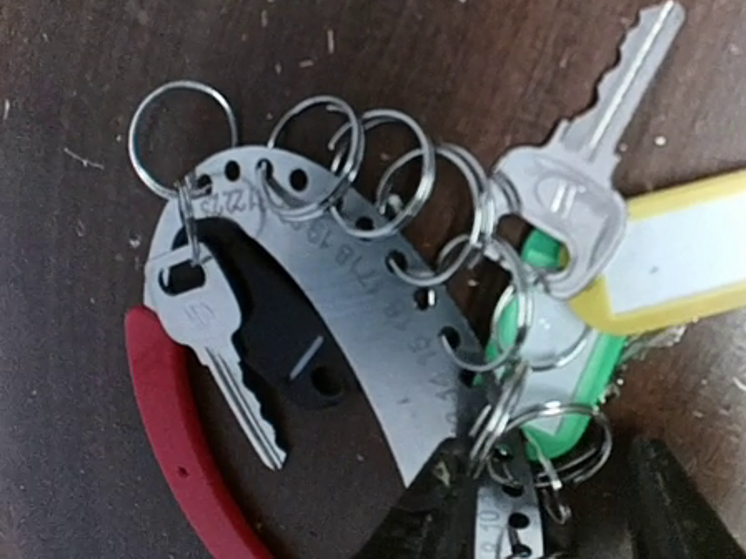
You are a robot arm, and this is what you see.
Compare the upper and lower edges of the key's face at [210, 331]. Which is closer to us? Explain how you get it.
Normal (right, down, forward): (-0.35, 0.32, -0.88)
Result: The upper edge
